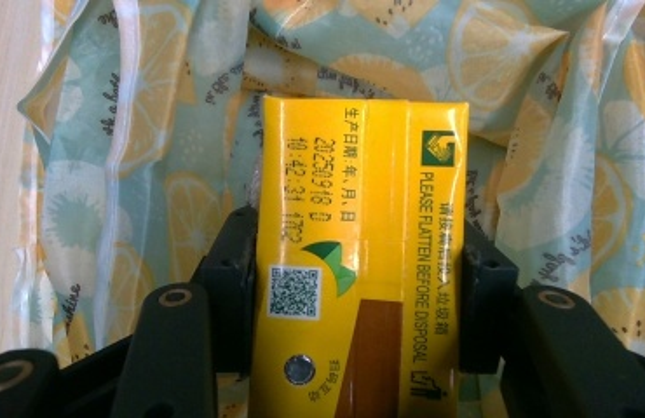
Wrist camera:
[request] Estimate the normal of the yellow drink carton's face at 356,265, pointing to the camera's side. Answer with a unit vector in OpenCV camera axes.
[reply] [0.05, -0.02, -1.00]
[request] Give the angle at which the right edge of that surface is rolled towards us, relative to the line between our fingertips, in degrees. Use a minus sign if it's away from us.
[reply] -1
